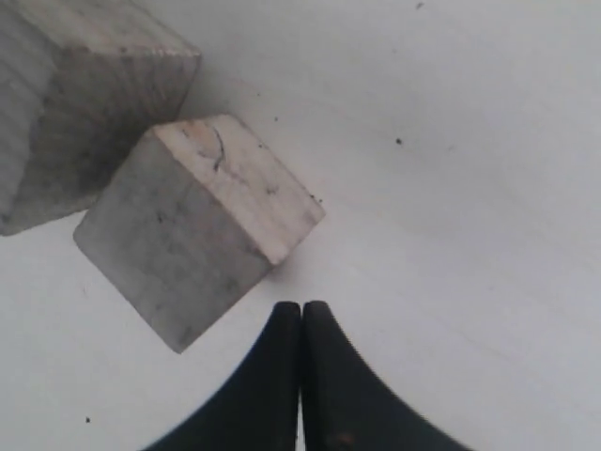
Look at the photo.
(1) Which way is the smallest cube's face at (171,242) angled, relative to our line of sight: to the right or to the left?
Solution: To the left
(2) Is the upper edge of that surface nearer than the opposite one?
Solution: Yes
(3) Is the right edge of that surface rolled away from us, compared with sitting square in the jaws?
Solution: No
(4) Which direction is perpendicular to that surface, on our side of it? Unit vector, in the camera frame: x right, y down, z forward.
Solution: [-0.32, 0.31, -0.90]
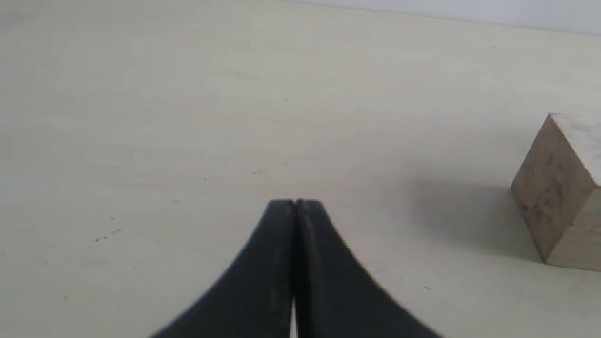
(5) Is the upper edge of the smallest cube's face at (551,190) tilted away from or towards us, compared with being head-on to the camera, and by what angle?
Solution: 7 degrees away from us
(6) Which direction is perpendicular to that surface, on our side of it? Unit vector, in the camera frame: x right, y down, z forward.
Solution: [-1.00, -0.10, -0.02]
